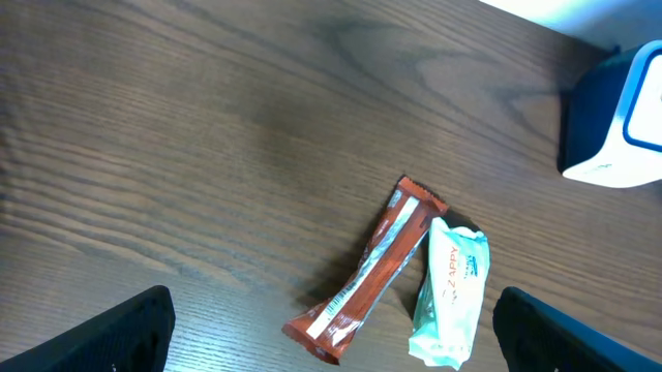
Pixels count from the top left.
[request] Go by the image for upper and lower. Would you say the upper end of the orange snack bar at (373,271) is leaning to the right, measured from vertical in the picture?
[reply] yes
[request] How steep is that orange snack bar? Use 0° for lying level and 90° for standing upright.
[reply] 10°
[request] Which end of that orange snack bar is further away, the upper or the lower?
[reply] upper
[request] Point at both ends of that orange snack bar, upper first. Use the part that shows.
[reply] (428,190) and (314,358)
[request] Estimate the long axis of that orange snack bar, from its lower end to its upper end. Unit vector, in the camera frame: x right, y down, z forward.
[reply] (0.60, -0.71, 0.38)
